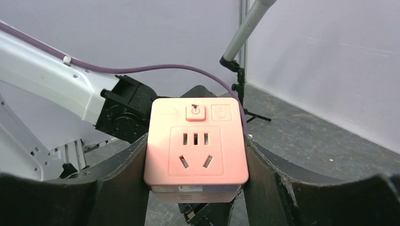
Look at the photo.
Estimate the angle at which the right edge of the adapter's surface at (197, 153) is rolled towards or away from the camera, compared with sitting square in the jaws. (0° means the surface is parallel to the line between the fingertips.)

Away from the camera by 1 deg.

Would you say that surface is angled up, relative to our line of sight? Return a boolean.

True

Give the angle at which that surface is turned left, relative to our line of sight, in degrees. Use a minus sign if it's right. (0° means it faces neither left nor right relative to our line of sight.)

0

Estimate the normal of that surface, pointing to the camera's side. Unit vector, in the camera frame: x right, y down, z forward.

[0.01, -0.41, -0.91]

